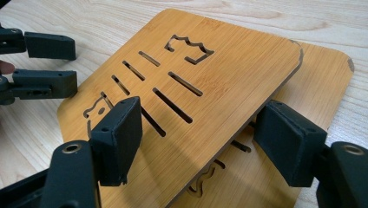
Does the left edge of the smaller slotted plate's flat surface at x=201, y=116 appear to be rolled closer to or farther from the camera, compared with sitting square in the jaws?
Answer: farther from the camera
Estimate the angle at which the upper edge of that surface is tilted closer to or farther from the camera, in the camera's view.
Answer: farther from the camera by 27 deg
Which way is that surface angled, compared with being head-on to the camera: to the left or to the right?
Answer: to the left
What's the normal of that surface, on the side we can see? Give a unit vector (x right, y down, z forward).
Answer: (-0.37, -0.49, -0.79)
